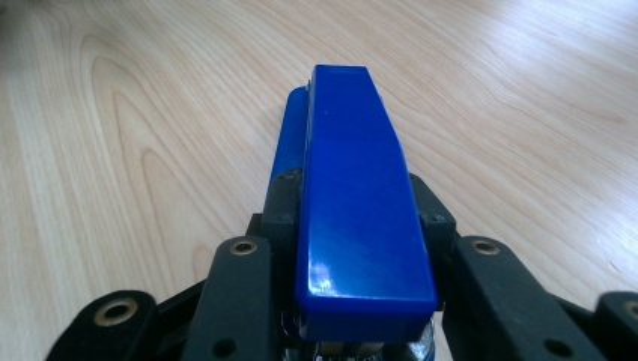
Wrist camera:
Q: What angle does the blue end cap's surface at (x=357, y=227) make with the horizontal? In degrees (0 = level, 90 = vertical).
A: 7 deg
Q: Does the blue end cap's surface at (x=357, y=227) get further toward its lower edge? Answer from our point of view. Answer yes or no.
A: No
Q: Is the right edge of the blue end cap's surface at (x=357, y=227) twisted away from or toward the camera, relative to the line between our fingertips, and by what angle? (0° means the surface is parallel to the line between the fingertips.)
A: 1 deg away from the camera
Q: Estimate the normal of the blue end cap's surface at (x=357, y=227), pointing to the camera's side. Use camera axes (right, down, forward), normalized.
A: x=0.03, y=-0.70, z=-0.71
